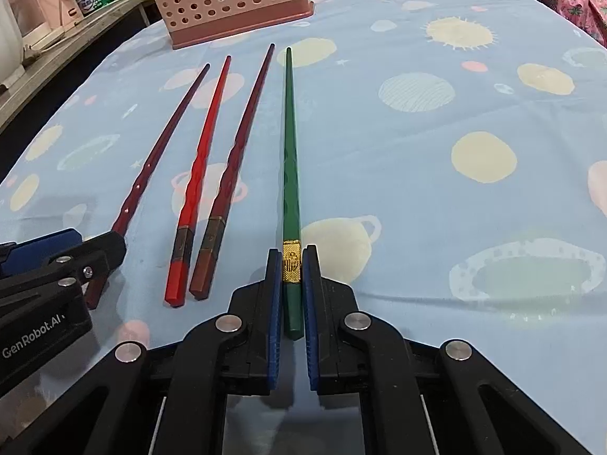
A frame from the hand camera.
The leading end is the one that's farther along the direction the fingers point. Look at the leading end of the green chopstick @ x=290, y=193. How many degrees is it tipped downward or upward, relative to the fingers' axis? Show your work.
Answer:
Ends: upper x=288, y=47; lower x=293, y=339
Axis, lower to upper (right, down, forward): (-0.04, -0.79, 0.61)
Fingers: (-0.03, -0.39, 0.92)
Result: Up by 29°.
